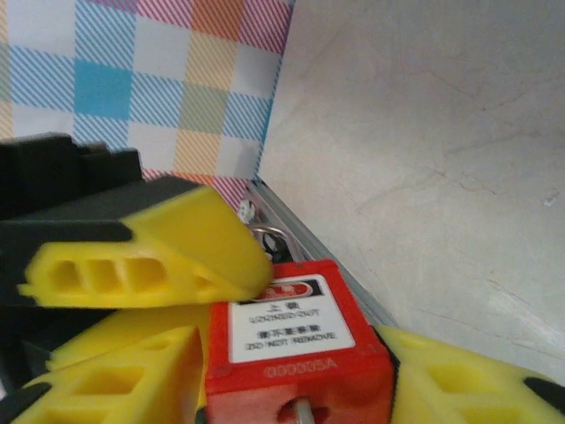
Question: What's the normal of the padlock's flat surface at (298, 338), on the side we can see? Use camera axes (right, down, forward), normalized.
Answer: (-0.02, -0.91, -0.40)

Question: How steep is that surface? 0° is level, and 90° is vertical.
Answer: 76 deg

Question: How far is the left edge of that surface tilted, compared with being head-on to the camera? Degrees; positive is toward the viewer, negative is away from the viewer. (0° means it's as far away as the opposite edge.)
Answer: 0

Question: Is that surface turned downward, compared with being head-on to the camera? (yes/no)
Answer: No

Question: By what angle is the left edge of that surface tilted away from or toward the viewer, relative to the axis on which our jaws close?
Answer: 1 deg away

